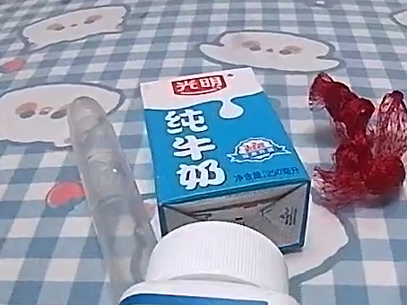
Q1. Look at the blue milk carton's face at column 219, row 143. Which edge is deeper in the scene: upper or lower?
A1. upper

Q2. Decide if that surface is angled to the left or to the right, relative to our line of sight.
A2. left

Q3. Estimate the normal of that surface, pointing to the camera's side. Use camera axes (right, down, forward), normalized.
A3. x=-0.13, y=-0.82, z=-0.56

